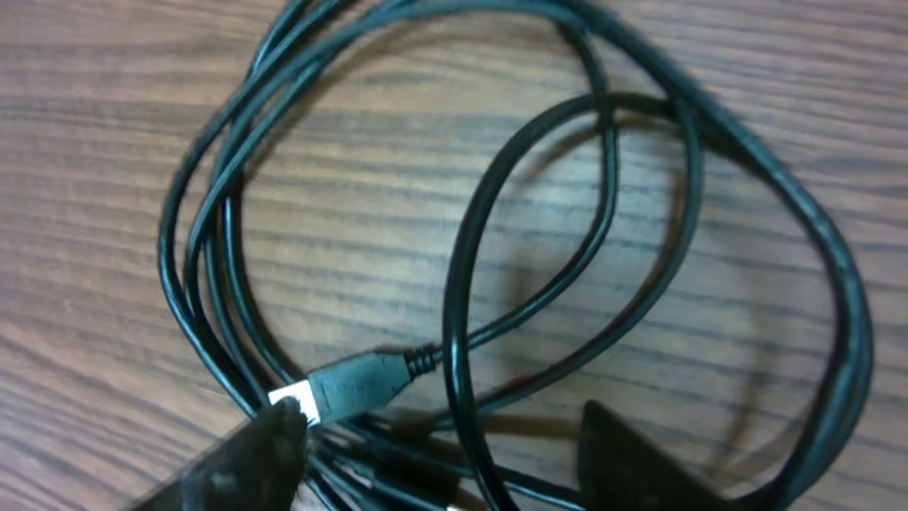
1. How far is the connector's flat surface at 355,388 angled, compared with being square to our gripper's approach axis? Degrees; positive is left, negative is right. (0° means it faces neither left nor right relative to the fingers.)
-10
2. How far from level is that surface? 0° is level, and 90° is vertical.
19 degrees
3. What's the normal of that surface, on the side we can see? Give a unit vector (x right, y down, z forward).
(0.16, -0.04, -0.99)
